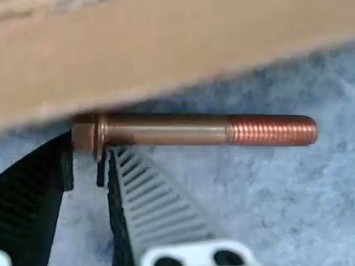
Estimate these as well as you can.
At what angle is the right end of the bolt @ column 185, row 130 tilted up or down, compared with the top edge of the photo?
0°
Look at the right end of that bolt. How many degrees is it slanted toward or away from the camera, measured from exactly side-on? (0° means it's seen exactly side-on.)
7° away
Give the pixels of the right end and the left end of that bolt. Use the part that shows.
column 318, row 129 and column 72, row 131
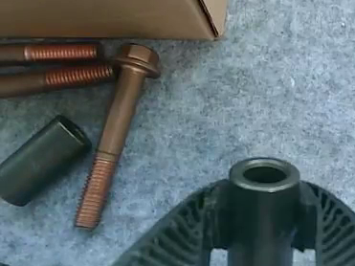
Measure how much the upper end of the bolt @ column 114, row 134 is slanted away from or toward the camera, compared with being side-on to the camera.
4° away
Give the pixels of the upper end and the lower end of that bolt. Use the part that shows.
column 141, row 46 and column 84, row 228
